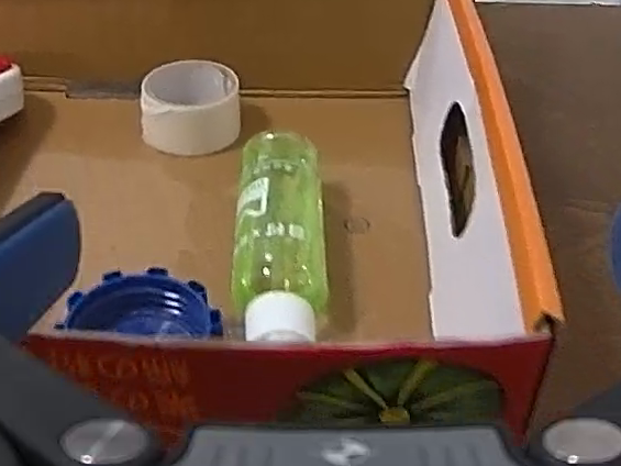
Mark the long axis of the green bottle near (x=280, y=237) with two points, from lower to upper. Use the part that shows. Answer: (x=279, y=341) and (x=281, y=132)
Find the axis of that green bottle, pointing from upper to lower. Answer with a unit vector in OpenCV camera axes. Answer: [0.02, 0.73, -0.68]
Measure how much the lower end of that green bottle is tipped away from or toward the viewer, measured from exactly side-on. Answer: 44° toward
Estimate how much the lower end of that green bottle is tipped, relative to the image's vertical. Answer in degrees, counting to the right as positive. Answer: 0
